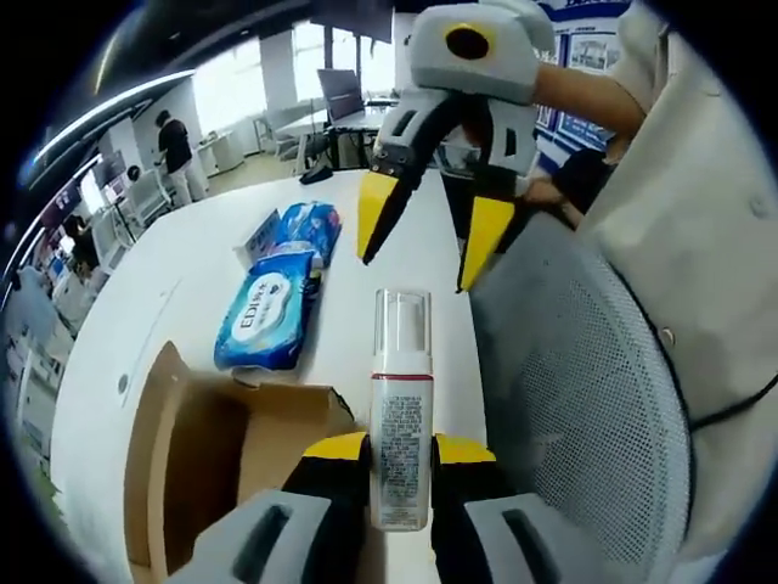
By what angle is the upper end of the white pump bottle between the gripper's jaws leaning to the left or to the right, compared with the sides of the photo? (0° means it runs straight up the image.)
0 deg
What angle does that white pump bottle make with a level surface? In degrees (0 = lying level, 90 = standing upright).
20 deg
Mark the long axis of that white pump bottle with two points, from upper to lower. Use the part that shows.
<401, 288> and <402, 531>
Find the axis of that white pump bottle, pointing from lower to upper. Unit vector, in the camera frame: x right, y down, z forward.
[0.01, -0.92, 0.38]
